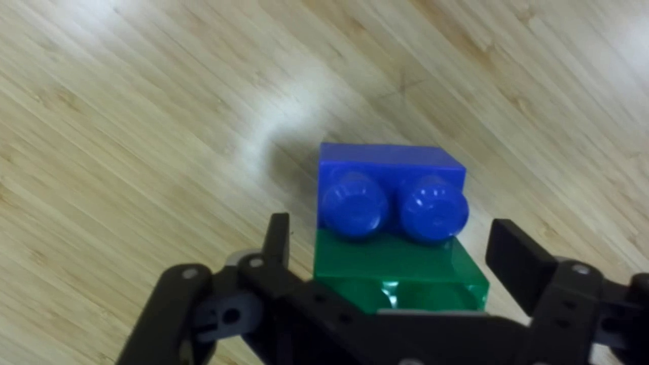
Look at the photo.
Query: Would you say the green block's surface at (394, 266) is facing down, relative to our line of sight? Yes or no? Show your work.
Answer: Normal (right, down, forward): x=0.07, y=-0.90, z=-0.43
Result: no
